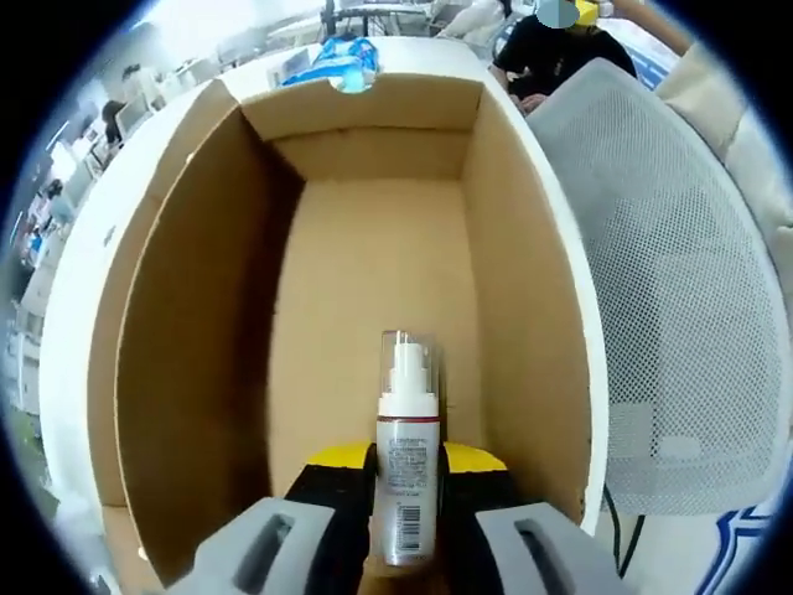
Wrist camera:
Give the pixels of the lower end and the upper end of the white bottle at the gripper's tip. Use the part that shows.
column 401, row 568 and column 410, row 331
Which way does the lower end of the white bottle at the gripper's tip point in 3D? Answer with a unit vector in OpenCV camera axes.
[-0.06, 0.83, -0.56]
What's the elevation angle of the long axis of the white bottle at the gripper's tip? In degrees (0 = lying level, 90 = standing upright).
13 deg
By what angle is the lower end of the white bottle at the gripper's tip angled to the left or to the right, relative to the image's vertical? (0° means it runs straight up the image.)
2 deg to the left
